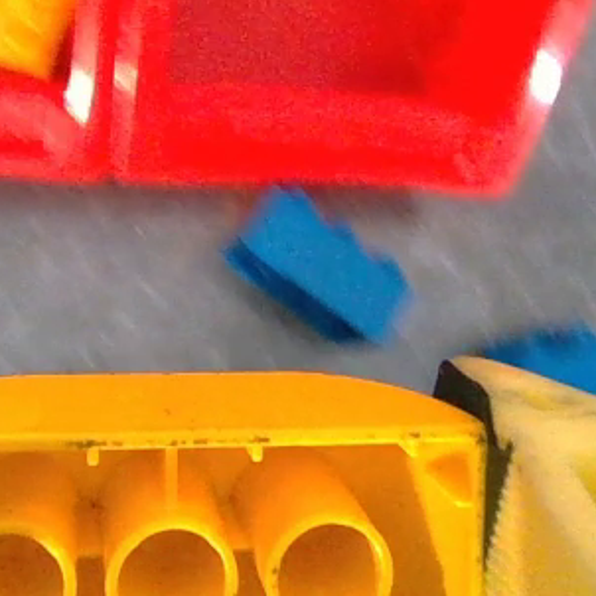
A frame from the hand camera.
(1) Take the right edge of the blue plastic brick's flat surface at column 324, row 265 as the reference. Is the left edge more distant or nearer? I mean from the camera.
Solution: Nearer
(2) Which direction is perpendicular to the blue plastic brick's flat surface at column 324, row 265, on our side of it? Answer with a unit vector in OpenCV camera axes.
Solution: (0.28, -0.09, -0.96)
